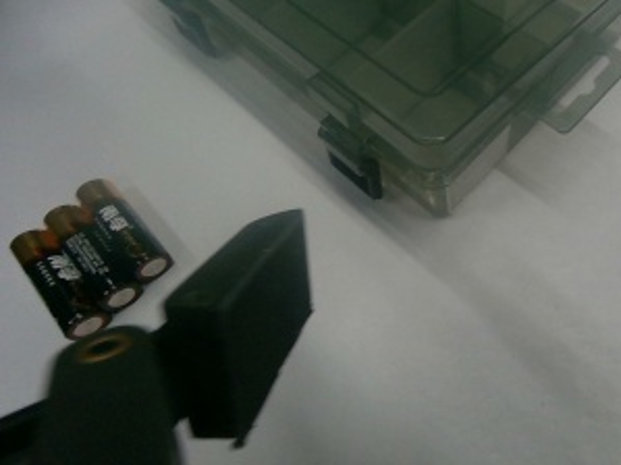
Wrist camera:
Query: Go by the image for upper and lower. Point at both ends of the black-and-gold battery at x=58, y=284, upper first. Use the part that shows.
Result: x=25, y=232 and x=88, y=334
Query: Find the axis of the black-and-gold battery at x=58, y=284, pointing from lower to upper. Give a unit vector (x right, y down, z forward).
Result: [-0.58, -0.66, 0.48]
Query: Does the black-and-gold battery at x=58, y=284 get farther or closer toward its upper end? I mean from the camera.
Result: farther
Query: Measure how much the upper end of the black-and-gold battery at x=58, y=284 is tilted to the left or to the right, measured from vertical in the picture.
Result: 32° left
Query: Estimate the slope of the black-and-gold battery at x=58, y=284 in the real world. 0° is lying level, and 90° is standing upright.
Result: 1°
